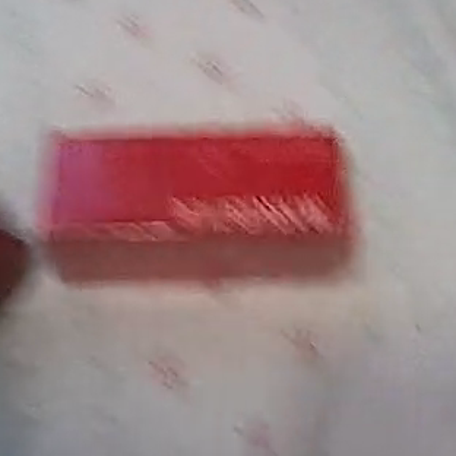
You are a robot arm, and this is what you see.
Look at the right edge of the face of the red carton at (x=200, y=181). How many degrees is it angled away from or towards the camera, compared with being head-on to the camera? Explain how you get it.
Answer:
Normal (right, down, forward): x=-0.04, y=-0.43, z=-0.90
Result: 4° towards the camera
